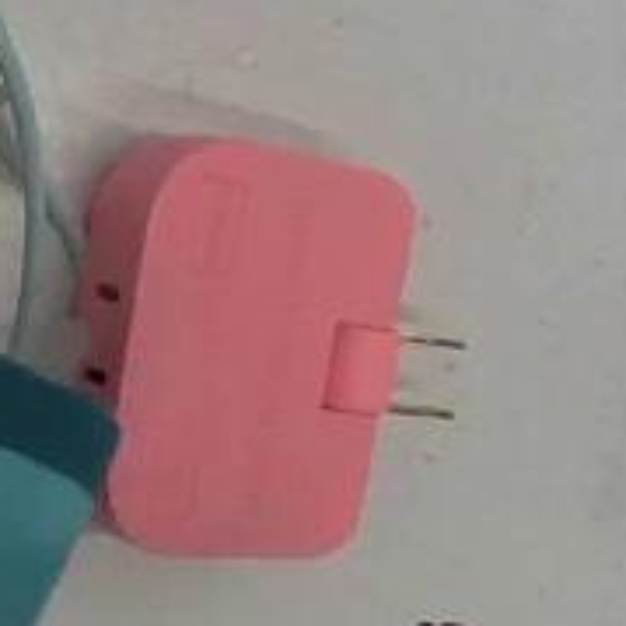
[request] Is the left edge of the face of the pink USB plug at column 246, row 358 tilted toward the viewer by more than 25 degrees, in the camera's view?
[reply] Yes
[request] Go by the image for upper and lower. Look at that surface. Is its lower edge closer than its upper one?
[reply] No
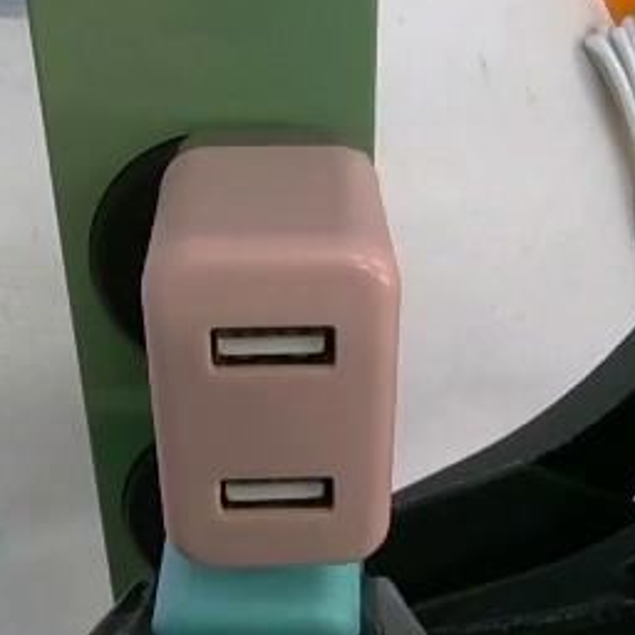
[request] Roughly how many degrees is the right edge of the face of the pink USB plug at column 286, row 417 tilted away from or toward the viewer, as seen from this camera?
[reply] Toward the viewer by 3 degrees
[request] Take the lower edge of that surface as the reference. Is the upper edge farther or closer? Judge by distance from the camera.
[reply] Closer
